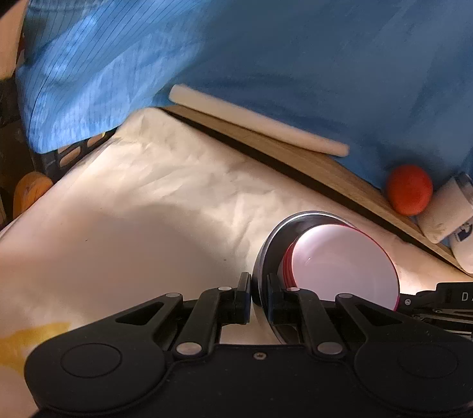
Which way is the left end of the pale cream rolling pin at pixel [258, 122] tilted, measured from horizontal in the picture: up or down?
Up.

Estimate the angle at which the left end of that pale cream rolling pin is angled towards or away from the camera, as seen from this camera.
11° towards the camera.

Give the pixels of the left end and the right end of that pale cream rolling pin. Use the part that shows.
[169, 95] and [345, 159]

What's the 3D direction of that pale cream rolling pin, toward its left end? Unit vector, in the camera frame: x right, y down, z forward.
(-0.94, -0.26, -0.19)

